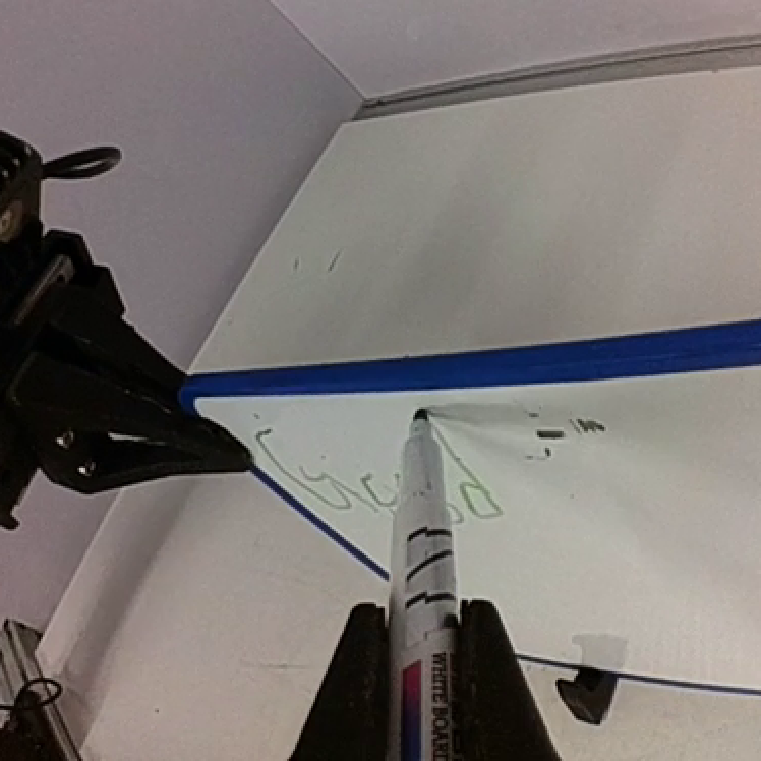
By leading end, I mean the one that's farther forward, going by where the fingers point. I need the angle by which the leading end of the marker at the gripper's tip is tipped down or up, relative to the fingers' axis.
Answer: down by 11°
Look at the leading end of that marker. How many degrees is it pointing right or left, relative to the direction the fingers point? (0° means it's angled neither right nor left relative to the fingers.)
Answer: 0°
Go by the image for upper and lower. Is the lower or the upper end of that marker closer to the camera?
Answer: lower
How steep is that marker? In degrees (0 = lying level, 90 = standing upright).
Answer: 24°
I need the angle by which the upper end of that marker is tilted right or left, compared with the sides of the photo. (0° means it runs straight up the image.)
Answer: 0°
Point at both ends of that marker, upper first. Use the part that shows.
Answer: x=421, y=412 and x=424, y=760
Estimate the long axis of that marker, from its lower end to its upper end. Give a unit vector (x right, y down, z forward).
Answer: (0.05, -0.40, 0.91)
